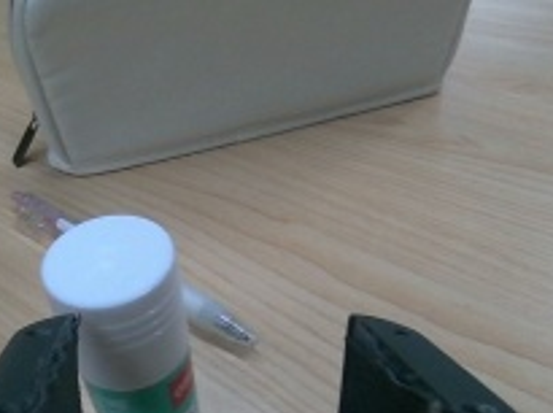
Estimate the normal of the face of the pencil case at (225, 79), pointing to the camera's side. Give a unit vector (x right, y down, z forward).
[0.38, 0.67, -0.64]

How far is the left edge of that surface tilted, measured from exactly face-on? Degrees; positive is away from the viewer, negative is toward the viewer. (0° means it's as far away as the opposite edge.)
-23

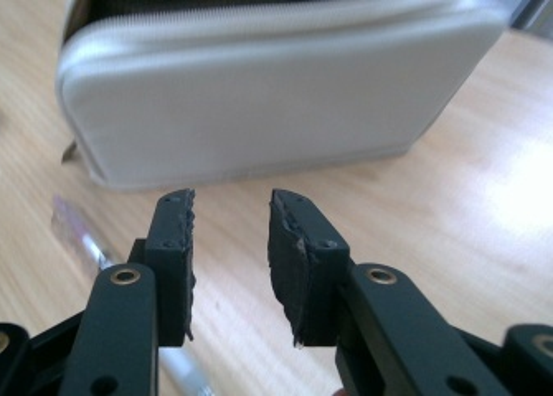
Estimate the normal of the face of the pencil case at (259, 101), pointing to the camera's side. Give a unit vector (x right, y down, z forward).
[0.25, 0.86, -0.45]

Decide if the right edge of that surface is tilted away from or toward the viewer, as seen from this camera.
away

